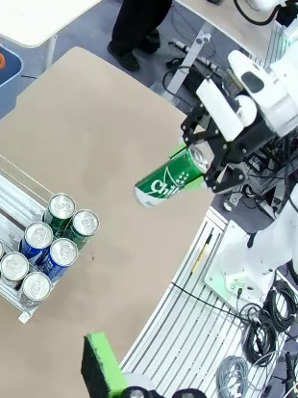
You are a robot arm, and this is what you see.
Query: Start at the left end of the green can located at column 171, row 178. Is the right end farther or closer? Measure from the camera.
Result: closer
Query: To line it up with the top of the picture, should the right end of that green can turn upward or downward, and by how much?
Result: turn it 35° down
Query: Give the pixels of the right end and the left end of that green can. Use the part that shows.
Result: column 203, row 154 and column 137, row 201
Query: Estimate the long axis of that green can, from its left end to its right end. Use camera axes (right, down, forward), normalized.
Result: [0.70, -0.46, -0.55]
